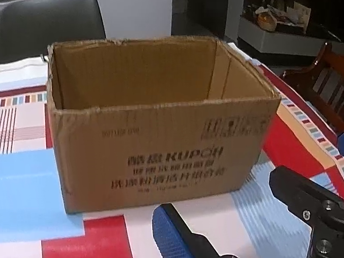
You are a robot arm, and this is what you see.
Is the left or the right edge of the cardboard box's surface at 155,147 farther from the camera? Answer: the right edge
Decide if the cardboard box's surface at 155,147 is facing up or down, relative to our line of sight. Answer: down
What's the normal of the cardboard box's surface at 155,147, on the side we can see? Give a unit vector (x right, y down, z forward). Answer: x=0.30, y=0.65, z=-0.70
